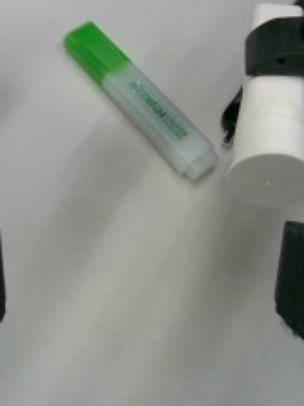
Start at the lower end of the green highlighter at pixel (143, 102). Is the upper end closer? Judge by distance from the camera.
no
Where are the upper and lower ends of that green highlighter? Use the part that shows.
(72, 29) and (208, 170)
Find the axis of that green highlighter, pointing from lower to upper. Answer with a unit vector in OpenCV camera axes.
[-0.65, -0.74, 0.18]
